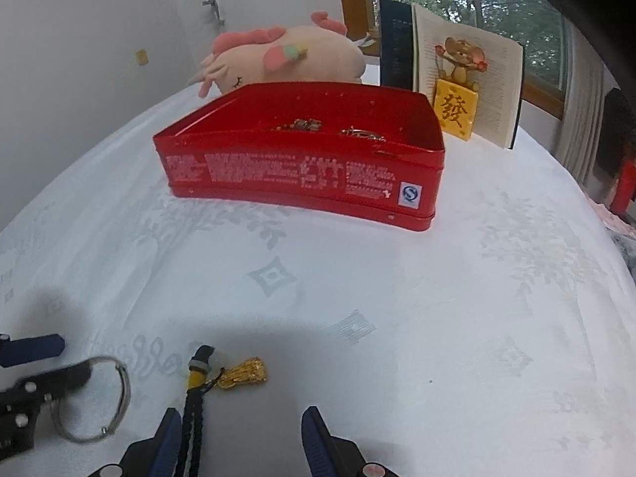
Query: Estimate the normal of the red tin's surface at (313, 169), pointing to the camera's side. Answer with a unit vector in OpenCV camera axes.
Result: x=-0.28, y=0.59, z=-0.75
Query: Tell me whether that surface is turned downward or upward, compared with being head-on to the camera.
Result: Down.
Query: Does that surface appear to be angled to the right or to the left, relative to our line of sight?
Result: Left.
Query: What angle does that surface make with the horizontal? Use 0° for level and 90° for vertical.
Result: 88 deg.
